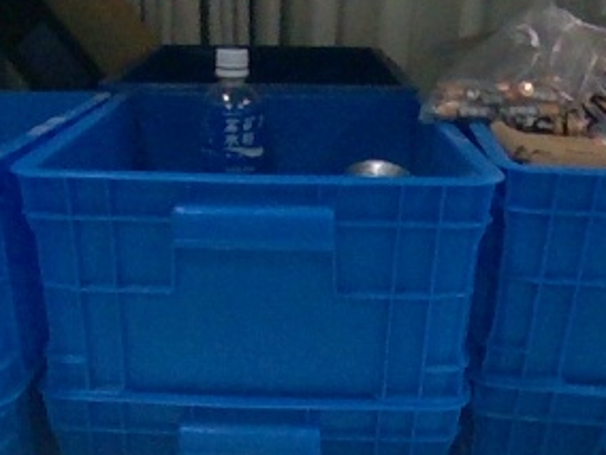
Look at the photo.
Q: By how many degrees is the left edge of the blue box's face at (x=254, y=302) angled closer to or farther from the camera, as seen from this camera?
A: farther from the camera by 3°
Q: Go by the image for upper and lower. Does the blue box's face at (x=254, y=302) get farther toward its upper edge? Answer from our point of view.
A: no
